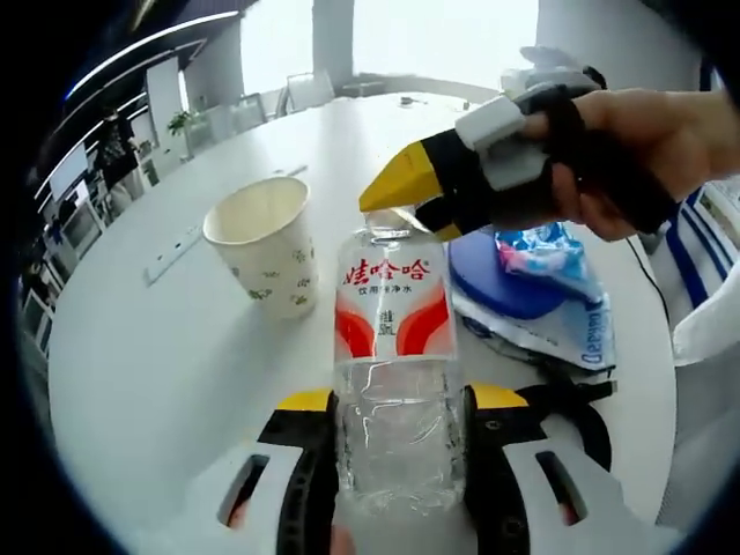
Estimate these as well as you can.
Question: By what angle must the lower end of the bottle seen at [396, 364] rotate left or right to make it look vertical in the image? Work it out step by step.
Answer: Ends: lower [404, 514]; upper [387, 210]
Result: turn it left by 3 degrees

